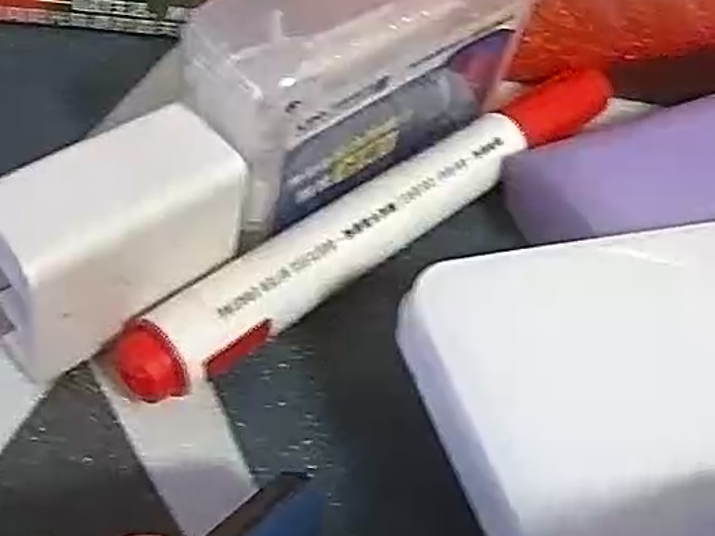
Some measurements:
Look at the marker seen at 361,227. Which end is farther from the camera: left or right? right
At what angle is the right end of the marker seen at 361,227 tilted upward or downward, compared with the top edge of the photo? 32 degrees up
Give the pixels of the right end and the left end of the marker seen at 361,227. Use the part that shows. 605,76 and 121,383
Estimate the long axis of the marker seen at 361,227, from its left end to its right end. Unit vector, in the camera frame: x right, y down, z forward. (0.69, -0.46, 0.55)
